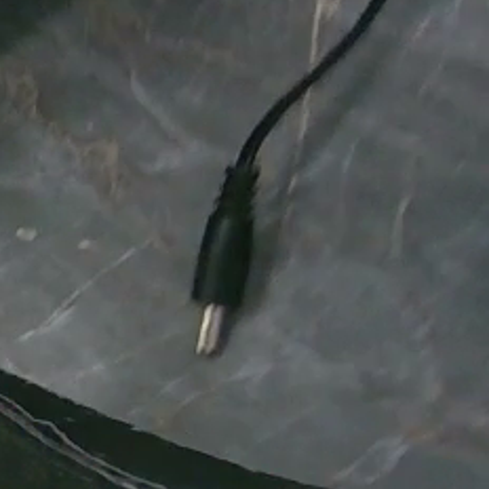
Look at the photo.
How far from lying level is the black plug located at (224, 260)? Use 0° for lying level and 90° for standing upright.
5°
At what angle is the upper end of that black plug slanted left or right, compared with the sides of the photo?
right by 11°
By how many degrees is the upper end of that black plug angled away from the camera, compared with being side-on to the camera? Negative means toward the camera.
8
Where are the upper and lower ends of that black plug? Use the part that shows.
(242, 164) and (206, 356)
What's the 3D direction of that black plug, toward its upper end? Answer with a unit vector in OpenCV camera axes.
x=0.15, y=-0.98, z=0.15
